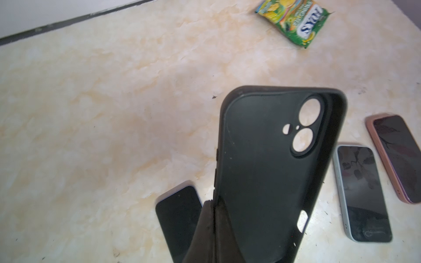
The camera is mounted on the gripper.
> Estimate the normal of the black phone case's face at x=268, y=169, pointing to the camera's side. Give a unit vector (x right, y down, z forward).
(0.21, 0.37, -0.90)
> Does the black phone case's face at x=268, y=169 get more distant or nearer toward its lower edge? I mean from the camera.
More distant
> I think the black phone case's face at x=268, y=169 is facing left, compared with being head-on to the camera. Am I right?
No
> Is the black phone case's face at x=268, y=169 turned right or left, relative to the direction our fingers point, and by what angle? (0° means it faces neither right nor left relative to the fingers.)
Right by 12 degrees
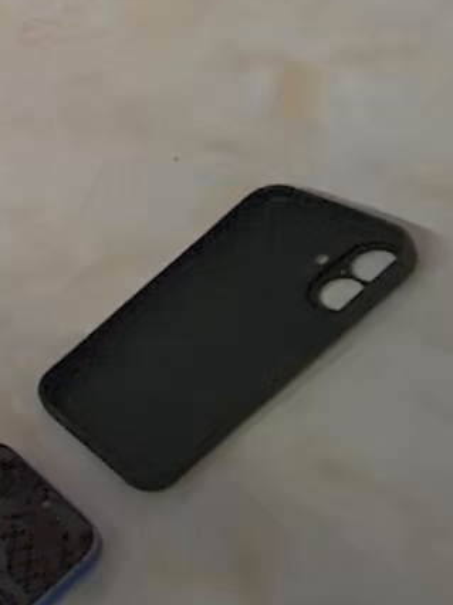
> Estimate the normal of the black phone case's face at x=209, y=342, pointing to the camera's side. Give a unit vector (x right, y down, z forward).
(-0.23, -0.60, -0.77)
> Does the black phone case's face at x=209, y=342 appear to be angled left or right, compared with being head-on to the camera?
Left
